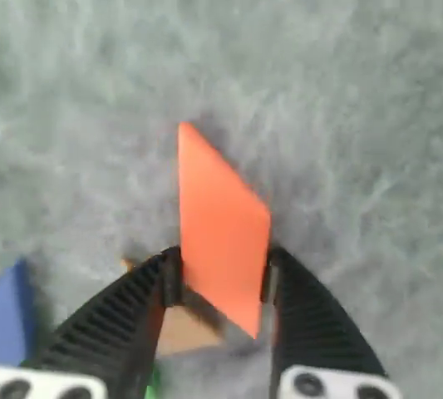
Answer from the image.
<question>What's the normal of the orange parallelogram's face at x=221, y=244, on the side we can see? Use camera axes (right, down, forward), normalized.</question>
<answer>x=-0.21, y=0.40, z=-0.89</answer>
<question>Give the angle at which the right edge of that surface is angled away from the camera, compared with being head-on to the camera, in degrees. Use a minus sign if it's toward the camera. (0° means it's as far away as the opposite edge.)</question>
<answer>-14</answer>
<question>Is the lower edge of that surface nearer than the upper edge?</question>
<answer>no</answer>
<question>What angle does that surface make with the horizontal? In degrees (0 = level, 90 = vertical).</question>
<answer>13°</answer>
